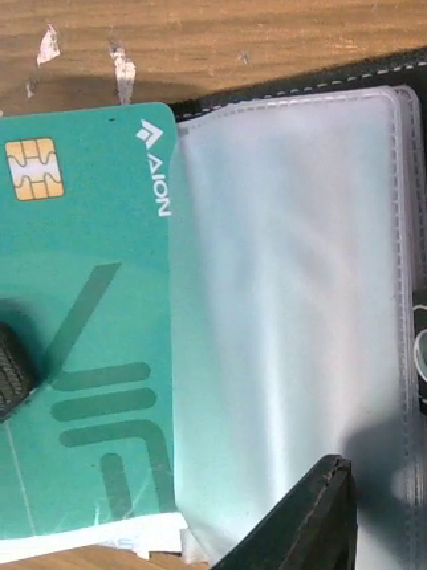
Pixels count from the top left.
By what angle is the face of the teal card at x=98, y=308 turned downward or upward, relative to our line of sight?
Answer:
Down by 9°
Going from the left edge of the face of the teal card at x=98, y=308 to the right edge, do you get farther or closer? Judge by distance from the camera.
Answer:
Closer
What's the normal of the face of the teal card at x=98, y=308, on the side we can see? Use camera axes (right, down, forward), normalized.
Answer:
x=-0.22, y=0.11, z=-0.97
